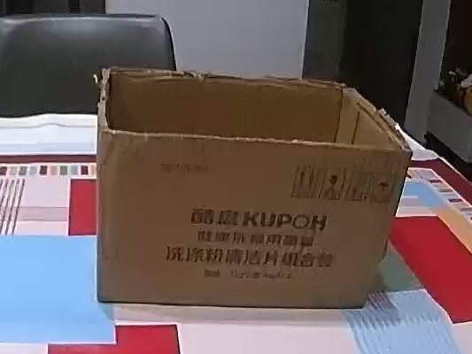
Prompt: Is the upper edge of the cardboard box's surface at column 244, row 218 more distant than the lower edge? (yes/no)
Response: no

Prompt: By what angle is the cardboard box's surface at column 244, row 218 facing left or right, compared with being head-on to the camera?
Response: right by 10°

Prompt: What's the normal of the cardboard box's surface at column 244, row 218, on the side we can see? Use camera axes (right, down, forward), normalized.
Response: x=0.14, y=0.48, z=-0.86

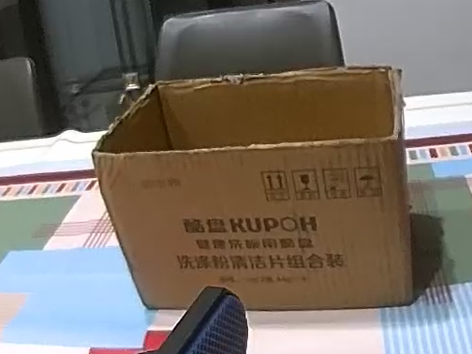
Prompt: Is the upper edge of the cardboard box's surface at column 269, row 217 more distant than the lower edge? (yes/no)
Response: no

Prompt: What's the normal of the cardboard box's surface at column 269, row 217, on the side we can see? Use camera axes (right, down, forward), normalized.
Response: x=-0.25, y=0.52, z=-0.82

